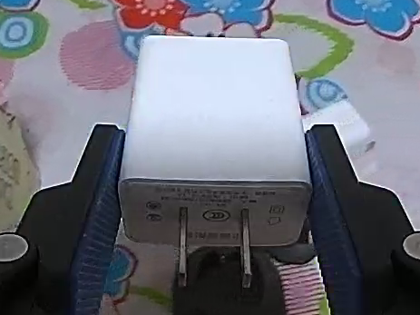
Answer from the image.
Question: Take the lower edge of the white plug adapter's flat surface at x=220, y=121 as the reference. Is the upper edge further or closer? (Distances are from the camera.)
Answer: further

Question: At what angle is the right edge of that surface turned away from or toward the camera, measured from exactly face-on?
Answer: 2° away

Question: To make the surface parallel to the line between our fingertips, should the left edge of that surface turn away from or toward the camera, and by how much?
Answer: turn it 1° away from the camera

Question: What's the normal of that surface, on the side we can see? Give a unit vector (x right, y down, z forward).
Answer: (0.01, -0.59, -0.81)

